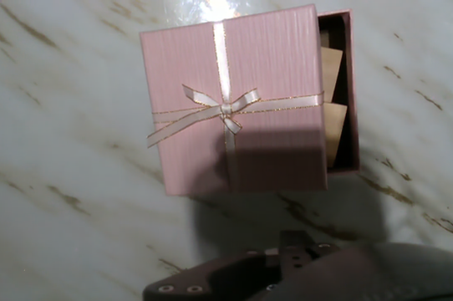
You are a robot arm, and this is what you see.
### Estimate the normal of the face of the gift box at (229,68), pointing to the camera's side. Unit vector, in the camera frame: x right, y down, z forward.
[-0.22, 0.22, -0.95]

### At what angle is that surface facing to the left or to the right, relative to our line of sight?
12 deg left.

